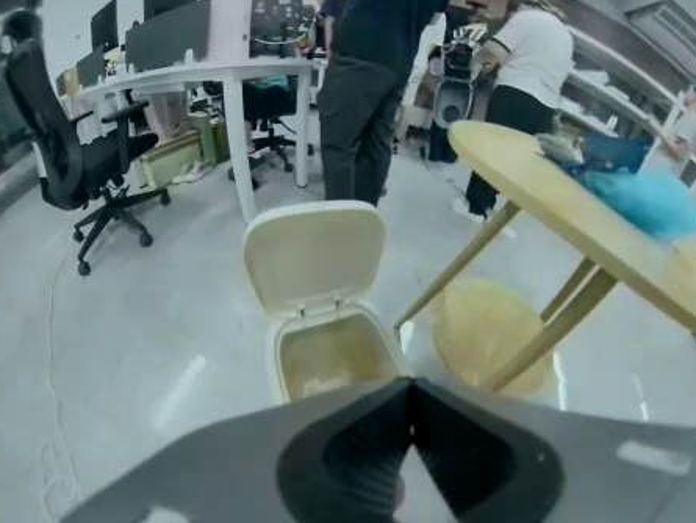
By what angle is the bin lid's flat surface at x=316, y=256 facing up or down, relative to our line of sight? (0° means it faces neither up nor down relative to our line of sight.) 51 deg down
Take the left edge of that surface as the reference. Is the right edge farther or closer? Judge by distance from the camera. Farther
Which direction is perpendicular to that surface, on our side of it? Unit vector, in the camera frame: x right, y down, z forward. [0.29, 0.77, -0.57]
